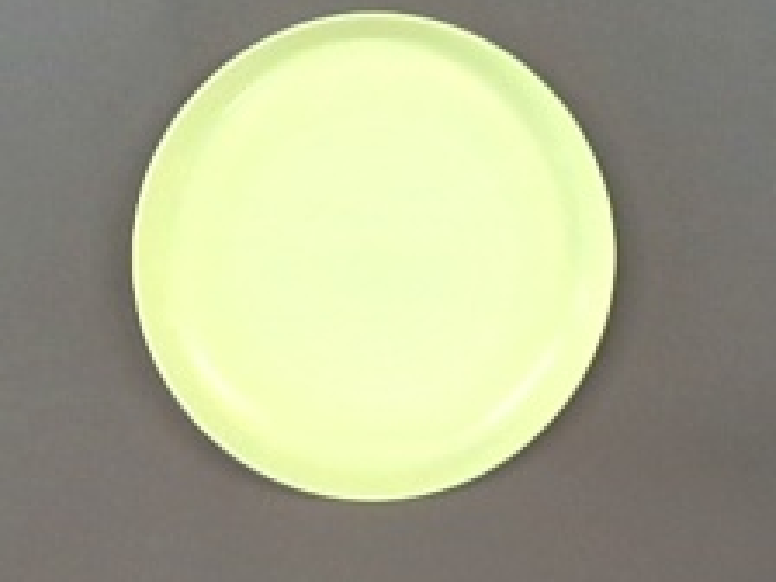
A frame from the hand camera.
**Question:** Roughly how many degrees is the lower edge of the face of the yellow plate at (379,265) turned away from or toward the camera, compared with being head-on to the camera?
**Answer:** 5° away.

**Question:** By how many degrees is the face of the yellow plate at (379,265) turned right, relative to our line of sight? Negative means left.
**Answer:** 0

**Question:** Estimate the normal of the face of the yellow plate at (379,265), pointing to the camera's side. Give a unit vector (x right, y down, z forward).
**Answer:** x=0.01, y=0.10, z=-0.99

